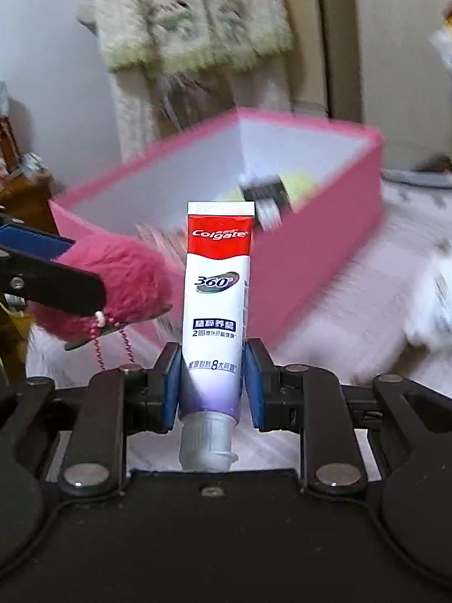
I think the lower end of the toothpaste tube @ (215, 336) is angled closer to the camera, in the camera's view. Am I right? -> Yes
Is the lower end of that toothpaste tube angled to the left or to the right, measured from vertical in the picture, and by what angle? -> 5° left
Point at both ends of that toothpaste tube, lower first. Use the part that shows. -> (203, 472) and (225, 200)
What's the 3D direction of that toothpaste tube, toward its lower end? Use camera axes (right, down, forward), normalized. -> [-0.07, 0.92, -0.39]
